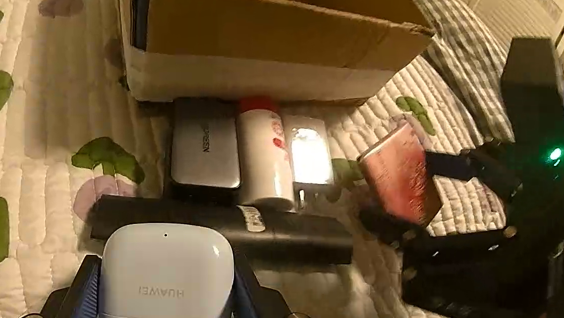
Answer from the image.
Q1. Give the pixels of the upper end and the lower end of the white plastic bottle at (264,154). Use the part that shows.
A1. (255,96) and (271,213)

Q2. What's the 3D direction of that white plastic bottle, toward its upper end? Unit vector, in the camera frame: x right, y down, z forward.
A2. (-0.14, -0.89, 0.43)

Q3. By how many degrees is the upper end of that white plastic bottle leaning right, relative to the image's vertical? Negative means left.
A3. -8

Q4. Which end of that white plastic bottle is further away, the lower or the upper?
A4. Upper.

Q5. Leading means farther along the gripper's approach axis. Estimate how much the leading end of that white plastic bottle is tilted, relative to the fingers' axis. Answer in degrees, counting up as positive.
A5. 52

